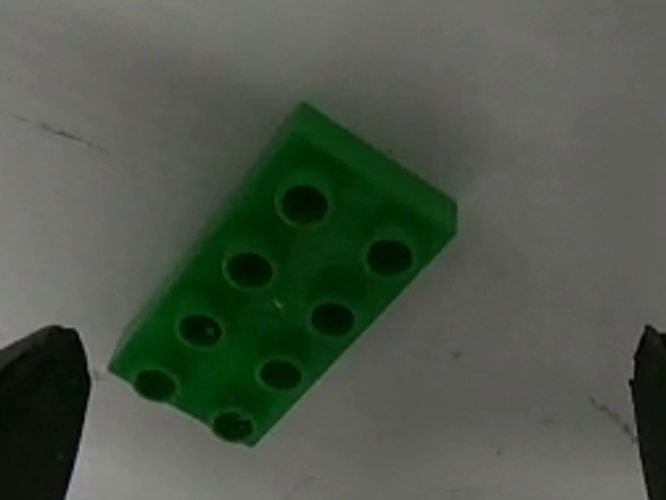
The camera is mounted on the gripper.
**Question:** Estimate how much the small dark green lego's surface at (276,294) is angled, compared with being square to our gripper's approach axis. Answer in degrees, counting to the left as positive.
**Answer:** 4

